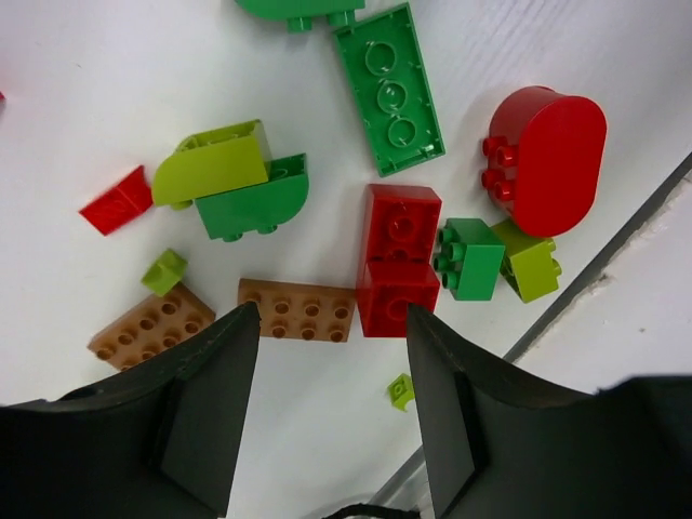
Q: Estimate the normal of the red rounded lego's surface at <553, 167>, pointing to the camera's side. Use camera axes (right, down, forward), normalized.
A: [0.08, 0.48, -0.87]
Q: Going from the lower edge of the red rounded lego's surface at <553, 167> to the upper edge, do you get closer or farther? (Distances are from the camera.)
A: closer
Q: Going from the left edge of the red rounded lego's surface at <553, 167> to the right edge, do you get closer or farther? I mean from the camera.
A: farther
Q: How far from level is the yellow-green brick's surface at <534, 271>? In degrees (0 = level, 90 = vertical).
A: 1 degree
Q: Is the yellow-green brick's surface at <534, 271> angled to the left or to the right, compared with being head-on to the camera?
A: right
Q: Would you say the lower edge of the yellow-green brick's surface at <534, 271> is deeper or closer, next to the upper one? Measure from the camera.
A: deeper
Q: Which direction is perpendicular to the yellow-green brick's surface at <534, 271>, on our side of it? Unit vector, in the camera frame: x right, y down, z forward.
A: [0.11, 0.47, -0.88]
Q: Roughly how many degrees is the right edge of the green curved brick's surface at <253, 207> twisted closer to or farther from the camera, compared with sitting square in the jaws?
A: 6 degrees farther
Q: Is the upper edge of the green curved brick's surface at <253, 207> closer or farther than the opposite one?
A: closer
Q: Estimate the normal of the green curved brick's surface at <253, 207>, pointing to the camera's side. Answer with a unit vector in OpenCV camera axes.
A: [0.11, 0.50, -0.86]
